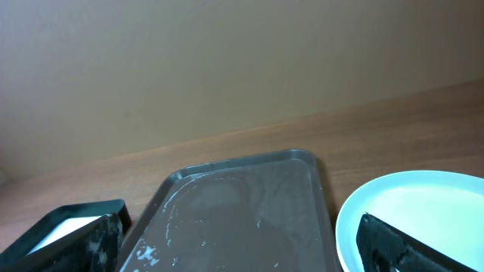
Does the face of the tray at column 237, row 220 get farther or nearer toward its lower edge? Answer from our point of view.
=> nearer
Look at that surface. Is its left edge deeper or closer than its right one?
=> deeper
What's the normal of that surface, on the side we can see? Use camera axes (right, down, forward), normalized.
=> [-0.28, -0.86, -0.42]
